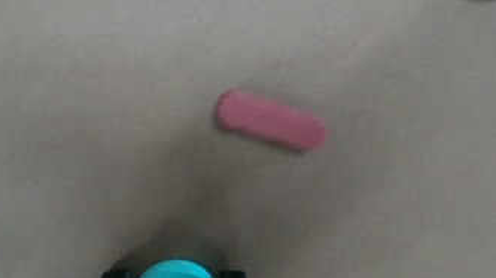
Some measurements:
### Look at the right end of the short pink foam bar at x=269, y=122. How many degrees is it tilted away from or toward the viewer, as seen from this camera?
away by 14°

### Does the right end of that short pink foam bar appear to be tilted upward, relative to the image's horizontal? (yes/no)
no

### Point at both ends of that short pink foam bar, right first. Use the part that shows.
x=324, y=141 and x=216, y=103

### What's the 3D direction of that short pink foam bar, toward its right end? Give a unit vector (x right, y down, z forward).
x=0.93, y=0.32, z=0.21

